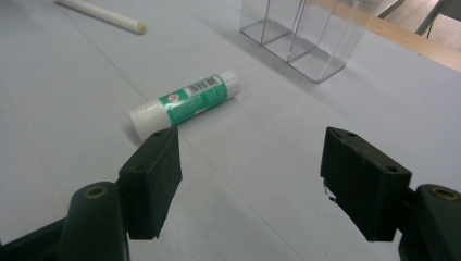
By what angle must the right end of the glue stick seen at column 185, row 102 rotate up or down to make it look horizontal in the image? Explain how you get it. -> Ends: right column 238, row 80; left column 130, row 126
Result: turn it down by 23°
